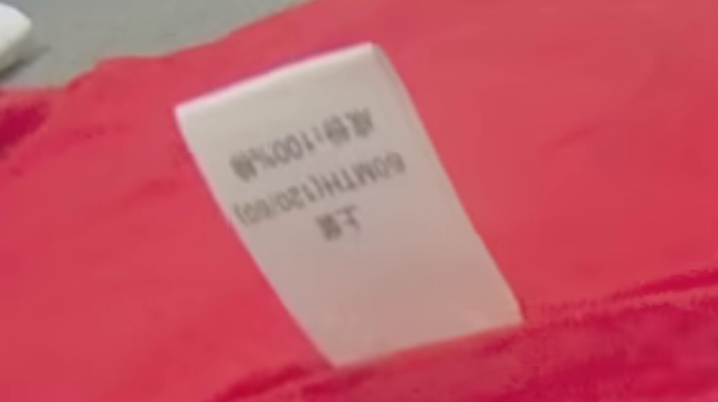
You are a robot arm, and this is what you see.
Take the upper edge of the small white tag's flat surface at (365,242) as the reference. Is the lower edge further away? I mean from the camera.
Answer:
Yes.
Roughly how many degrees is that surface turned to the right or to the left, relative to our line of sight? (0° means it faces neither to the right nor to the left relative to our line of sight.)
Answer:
To the left by 5 deg.
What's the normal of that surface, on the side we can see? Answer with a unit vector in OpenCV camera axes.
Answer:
(-0.08, 0.53, -0.85)
